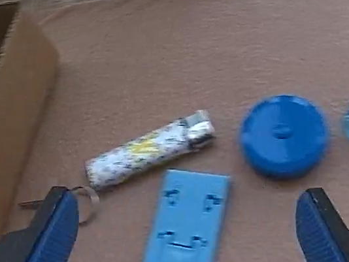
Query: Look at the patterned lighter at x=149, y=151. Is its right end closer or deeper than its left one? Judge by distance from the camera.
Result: closer
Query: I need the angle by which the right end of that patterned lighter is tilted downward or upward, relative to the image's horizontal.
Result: 24° up
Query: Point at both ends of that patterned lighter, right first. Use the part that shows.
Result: x=212, y=122 and x=86, y=179
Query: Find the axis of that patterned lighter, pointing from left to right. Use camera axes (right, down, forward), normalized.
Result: x=0.91, y=-0.42, z=-0.08
